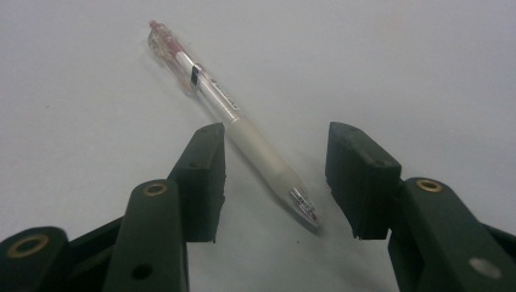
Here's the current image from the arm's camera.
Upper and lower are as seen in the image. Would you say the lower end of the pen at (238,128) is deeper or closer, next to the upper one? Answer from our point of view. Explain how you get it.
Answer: Ends: lower (321,224); upper (148,23)
Axis, upper to lower (right, down, forward): x=0.60, y=0.69, z=-0.41
Result: Closer.
